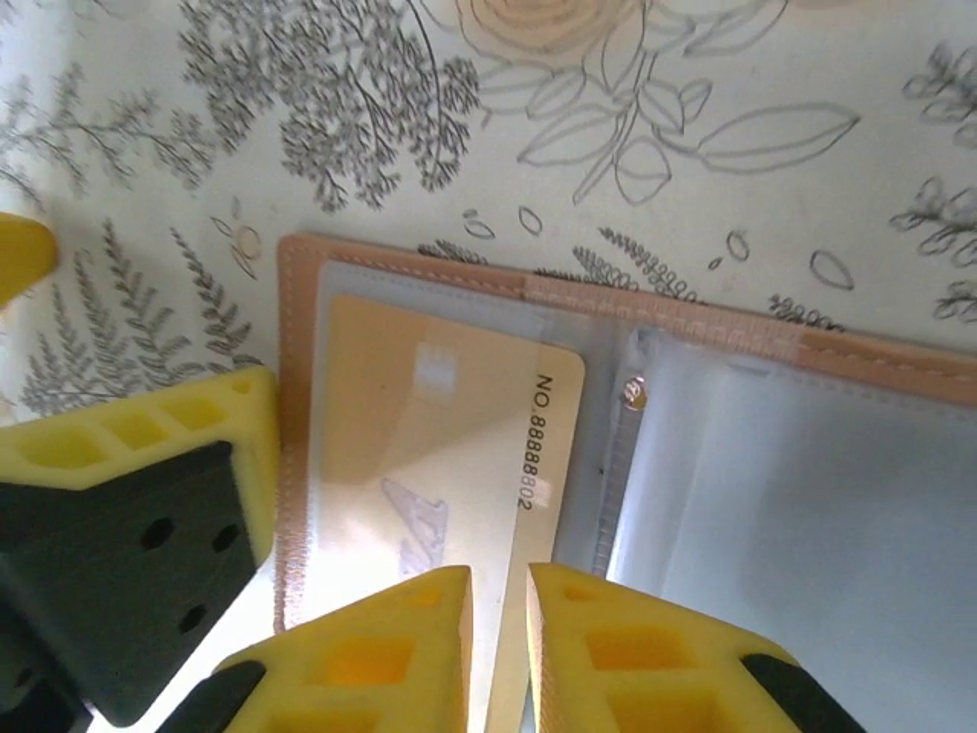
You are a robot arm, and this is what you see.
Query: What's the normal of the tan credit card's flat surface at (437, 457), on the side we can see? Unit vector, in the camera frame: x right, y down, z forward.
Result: [-0.52, 0.16, -0.84]
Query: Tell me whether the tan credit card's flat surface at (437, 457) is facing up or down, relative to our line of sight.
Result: down
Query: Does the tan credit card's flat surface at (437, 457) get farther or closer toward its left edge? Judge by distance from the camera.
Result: farther
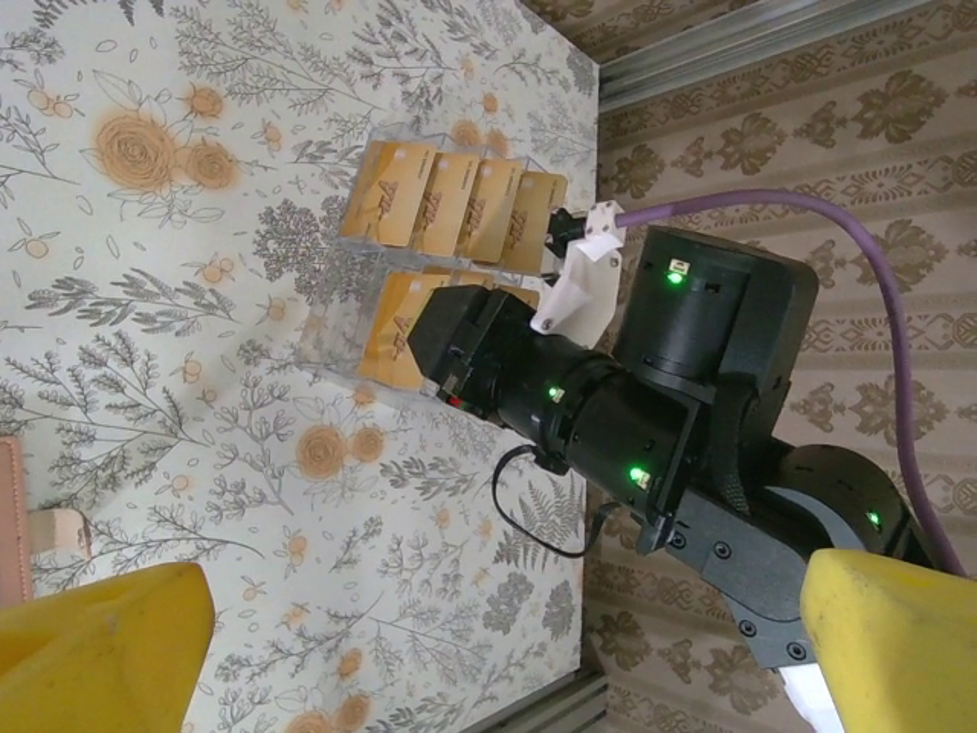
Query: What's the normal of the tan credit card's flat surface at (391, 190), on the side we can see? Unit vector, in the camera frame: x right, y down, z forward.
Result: [-0.17, -0.31, -0.93]
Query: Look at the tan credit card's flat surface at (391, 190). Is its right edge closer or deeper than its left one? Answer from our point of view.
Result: closer
